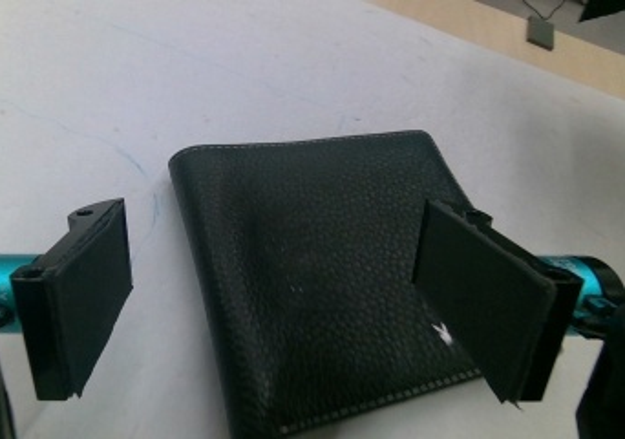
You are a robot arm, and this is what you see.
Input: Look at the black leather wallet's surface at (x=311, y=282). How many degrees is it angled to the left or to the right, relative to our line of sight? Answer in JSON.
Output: {"direction": "right", "degrees": 22}
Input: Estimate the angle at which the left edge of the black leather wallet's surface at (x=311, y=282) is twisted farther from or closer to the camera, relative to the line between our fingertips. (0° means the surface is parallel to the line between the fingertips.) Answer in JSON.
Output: {"direction": "closer", "degrees": 11}
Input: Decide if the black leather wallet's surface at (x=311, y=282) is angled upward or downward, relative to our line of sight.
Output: Up
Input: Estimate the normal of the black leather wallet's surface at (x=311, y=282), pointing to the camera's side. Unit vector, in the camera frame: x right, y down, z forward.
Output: x=0.34, y=-0.53, z=-0.78
